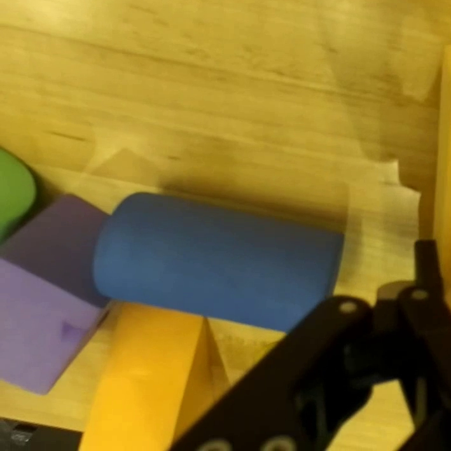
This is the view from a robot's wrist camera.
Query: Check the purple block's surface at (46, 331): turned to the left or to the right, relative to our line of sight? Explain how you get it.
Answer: Normal (right, down, forward): x=-0.36, y=0.57, z=-0.74
Result: Left.
